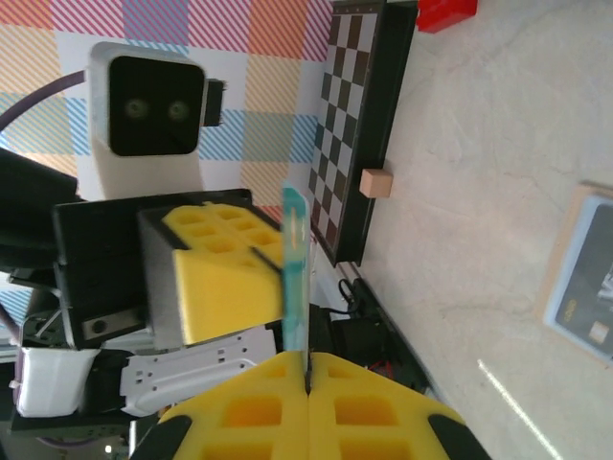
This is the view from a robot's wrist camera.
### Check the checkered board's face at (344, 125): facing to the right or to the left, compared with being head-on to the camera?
Left

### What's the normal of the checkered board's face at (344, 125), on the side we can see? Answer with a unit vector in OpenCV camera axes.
x=-0.96, y=0.02, z=-0.30

